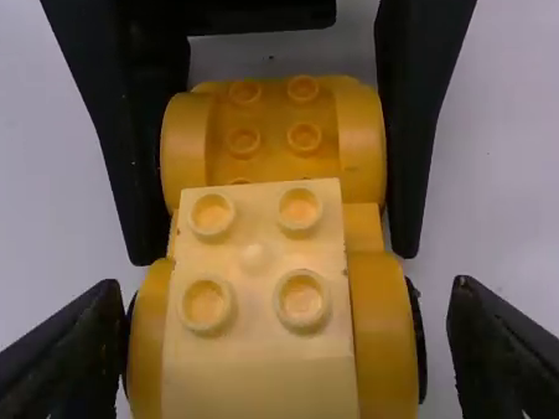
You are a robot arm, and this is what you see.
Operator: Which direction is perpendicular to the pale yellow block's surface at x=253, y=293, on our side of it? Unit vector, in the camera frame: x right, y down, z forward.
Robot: (-0.09, -0.35, -0.93)
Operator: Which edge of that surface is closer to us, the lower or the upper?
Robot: lower
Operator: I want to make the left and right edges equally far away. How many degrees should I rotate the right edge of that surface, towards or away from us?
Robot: turn it away from us by 8 degrees
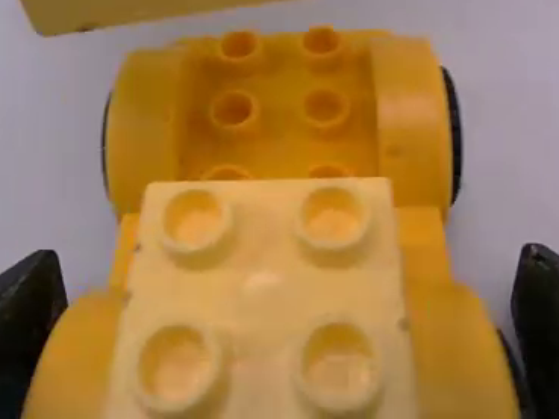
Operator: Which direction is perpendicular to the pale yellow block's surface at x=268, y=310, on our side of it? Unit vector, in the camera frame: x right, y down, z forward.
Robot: (-0.07, -0.53, -0.85)
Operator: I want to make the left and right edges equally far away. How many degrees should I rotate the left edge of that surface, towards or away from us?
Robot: turn it towards us by 6 degrees
